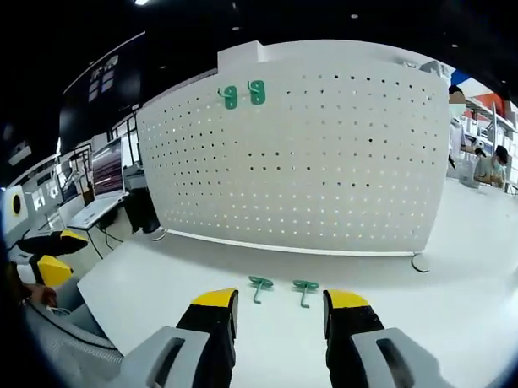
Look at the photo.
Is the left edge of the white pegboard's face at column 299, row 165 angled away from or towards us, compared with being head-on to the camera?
away from us
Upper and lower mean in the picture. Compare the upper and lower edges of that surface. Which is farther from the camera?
the lower edge
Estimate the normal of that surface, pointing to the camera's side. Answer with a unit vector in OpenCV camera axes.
x=-0.34, y=0.37, z=-0.86
